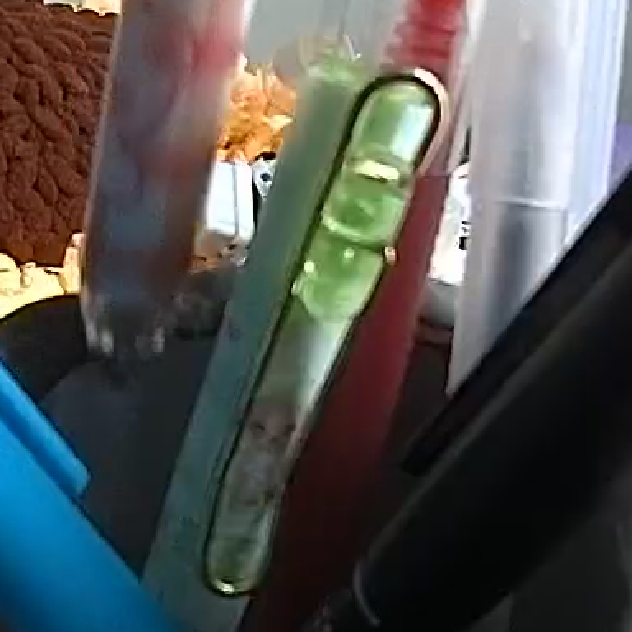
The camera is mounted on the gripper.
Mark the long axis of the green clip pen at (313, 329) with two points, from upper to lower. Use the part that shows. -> (414, 68) and (214, 592)
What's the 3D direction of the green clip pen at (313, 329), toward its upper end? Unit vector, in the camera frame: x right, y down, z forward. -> (0.35, -0.92, -0.16)
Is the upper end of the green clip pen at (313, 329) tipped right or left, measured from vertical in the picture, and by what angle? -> Right by 21°
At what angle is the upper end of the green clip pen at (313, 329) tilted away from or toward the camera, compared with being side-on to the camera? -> Toward by 11°
